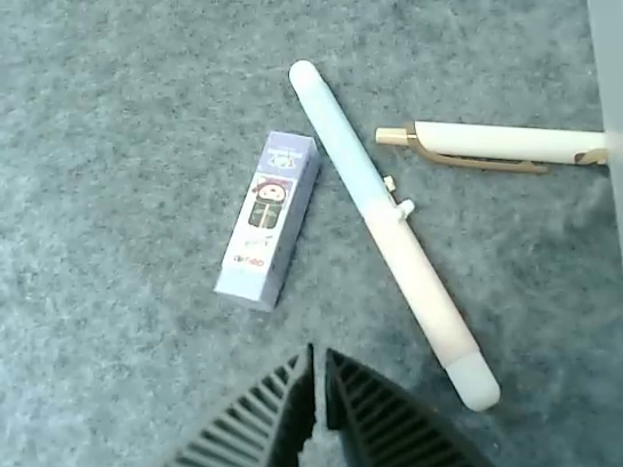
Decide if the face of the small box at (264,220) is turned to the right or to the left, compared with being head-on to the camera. To the left.
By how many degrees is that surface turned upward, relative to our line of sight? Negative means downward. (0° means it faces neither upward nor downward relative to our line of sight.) 22
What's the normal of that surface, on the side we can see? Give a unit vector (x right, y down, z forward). (-0.27, -0.34, -0.90)
